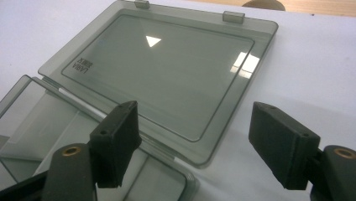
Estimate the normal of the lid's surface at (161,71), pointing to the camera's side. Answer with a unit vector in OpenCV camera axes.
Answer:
[-0.29, -0.41, -0.87]
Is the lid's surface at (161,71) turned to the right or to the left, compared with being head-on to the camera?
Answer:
To the left
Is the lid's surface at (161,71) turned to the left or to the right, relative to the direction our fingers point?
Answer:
To the left
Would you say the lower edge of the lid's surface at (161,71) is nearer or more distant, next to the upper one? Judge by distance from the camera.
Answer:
Nearer
